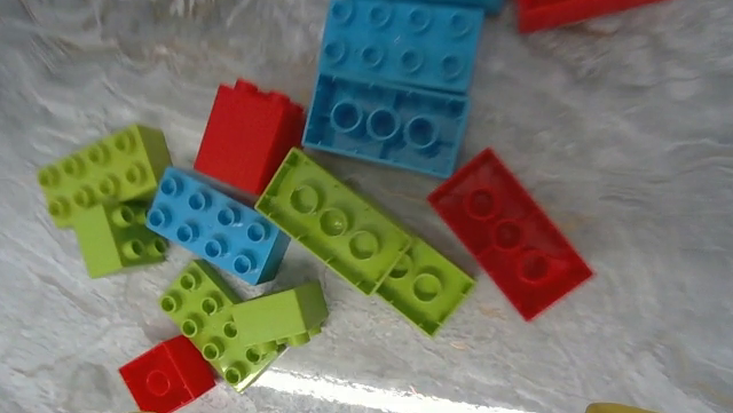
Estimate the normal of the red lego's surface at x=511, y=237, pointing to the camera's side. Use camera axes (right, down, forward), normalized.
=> x=-0.28, y=-0.04, z=-0.96
